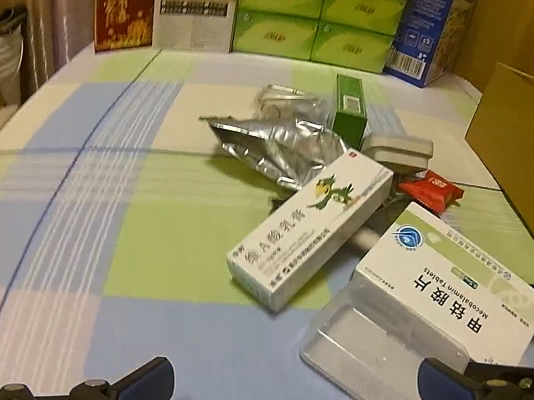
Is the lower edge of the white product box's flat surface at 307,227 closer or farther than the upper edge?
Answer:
Closer
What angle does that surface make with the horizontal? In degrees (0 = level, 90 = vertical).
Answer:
15°
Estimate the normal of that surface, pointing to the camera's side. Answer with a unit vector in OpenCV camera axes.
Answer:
x=-0.07, y=-0.64, z=-0.76
